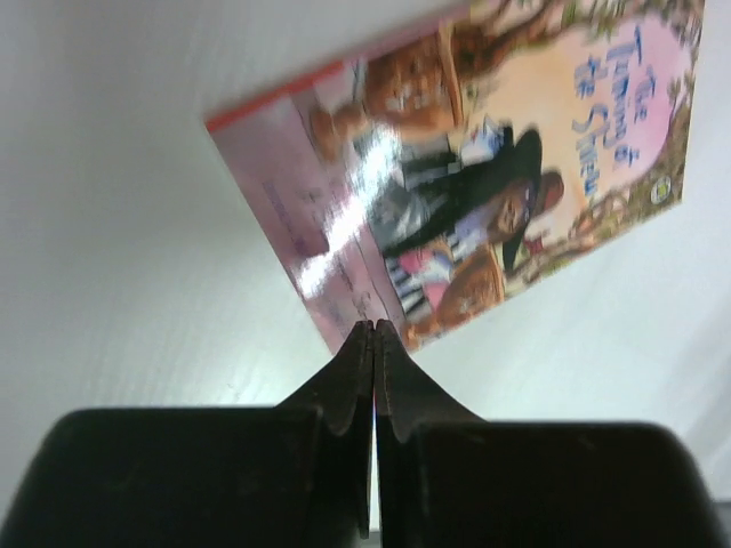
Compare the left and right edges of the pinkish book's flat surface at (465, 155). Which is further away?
The right edge.

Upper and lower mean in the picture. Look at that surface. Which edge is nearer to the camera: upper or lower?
The upper edge.

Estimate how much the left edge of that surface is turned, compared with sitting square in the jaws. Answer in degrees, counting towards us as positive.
22

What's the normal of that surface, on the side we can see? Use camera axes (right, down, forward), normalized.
x=0.36, y=0.48, z=-0.81

